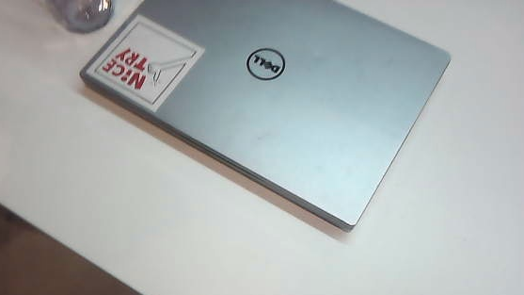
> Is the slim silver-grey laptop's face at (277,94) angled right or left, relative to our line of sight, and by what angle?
4° right
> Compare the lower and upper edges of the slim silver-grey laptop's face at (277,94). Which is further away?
upper
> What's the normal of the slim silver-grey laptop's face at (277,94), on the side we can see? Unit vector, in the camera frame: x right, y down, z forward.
[0.03, -0.50, -0.87]
